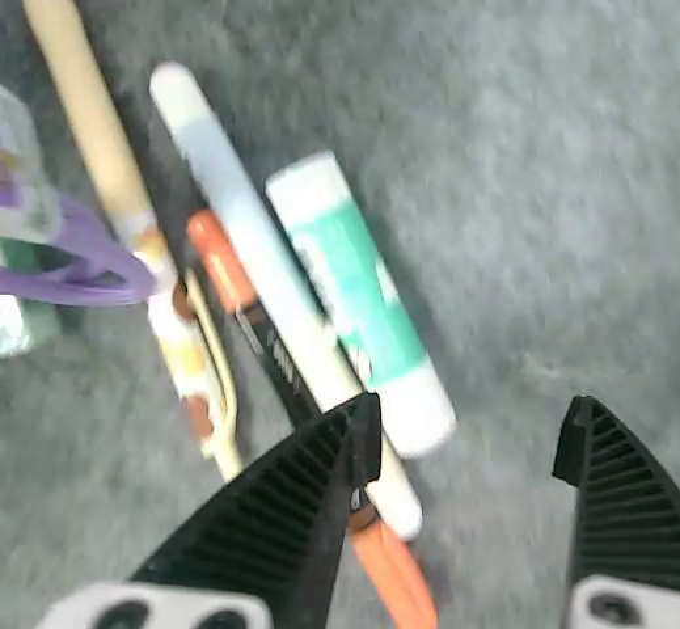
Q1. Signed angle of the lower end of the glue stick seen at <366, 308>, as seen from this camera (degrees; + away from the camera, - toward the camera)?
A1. 7

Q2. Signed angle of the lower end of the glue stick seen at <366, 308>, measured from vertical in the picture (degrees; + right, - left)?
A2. 28

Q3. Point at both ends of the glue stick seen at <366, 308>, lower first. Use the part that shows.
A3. <438, 446> and <290, 165>

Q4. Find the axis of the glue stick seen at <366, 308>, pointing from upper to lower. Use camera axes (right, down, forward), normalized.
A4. [0.46, 0.88, 0.10]

